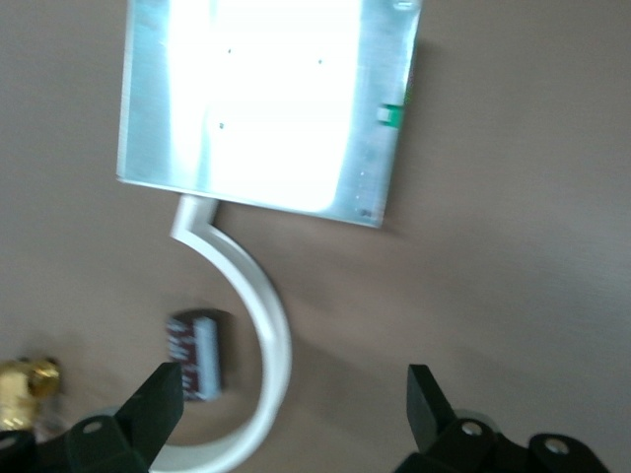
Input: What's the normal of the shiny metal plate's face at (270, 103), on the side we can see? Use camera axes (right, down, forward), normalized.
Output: x=-0.17, y=0.15, z=-0.97
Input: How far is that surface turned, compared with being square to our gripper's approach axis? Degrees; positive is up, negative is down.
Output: -4
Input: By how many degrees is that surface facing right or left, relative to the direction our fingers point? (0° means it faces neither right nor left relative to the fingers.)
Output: left by 10 deg
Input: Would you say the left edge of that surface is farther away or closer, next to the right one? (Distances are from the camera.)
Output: farther away
